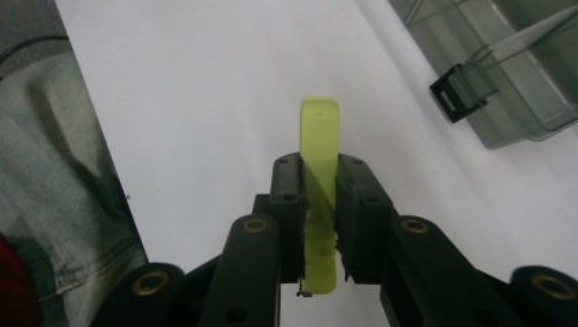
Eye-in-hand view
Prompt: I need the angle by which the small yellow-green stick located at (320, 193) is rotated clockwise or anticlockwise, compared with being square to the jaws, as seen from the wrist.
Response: 2 deg anticlockwise

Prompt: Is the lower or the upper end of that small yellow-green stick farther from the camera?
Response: The lower end

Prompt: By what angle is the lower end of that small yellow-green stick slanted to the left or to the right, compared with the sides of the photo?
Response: 0 deg

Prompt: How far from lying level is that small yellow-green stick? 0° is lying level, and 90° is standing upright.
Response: 21 deg

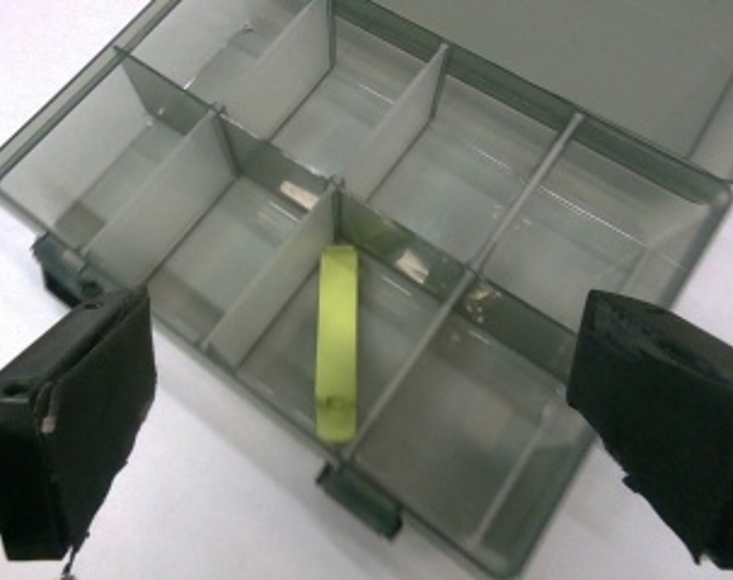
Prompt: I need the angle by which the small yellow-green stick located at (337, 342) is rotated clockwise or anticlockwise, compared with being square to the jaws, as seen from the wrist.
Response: 2 deg clockwise

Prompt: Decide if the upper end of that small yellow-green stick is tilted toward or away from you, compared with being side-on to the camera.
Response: Away from me

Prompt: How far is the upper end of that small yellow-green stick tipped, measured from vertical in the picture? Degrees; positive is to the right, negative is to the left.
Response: 1

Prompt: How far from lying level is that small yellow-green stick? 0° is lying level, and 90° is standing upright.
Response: 1 deg

